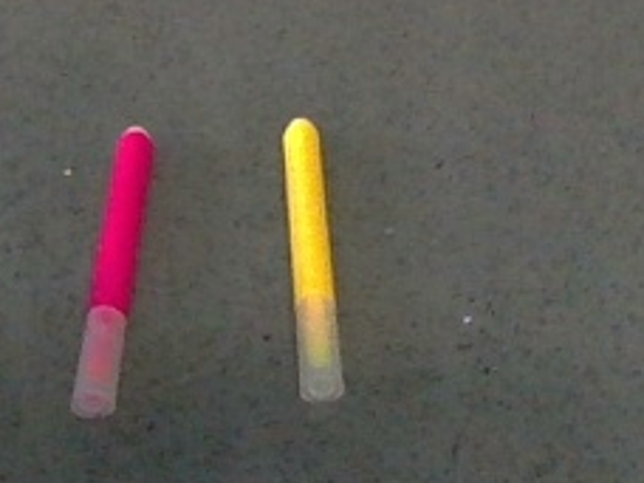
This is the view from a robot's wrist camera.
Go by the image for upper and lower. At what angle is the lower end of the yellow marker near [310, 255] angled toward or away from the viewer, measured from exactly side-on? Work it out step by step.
Ends: lower [322, 400]; upper [300, 119]
Axis, upper to lower (right, down, forward): (0.08, 0.78, -0.62)
Result: 38 deg toward
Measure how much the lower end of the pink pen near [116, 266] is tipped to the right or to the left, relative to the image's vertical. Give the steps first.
Ends: lower [90, 417]; upper [140, 128]
Result: 10 deg left
